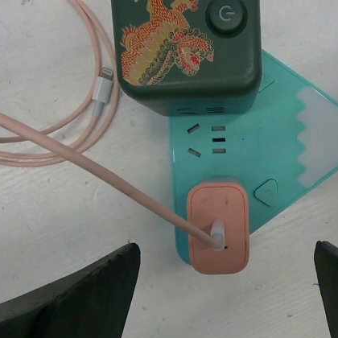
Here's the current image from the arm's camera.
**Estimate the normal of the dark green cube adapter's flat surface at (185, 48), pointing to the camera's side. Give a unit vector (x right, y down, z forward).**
(-0.20, 0.08, -0.98)

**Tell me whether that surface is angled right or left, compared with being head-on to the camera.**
Left

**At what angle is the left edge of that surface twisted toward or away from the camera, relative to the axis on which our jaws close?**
1 degree toward

